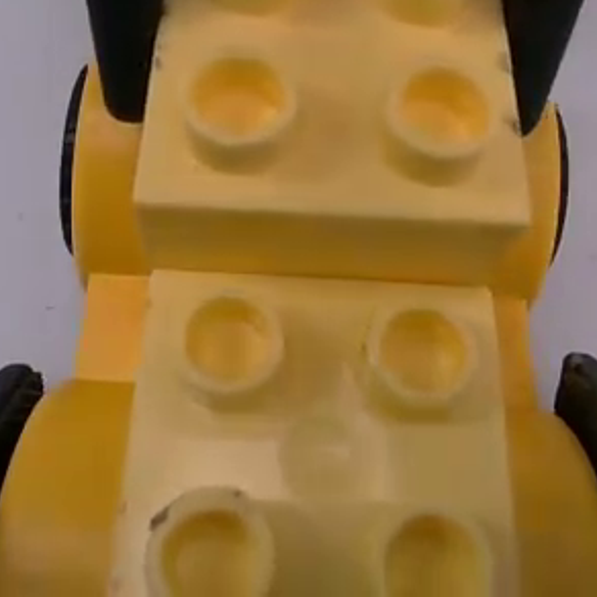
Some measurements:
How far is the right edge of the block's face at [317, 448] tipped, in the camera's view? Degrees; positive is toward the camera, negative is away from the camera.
-6
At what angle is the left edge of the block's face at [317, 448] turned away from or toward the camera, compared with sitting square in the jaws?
toward the camera by 5 degrees
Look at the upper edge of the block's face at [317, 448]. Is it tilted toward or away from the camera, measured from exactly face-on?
away from the camera
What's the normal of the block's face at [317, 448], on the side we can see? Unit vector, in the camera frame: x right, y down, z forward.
x=0.08, y=-0.36, z=-0.93
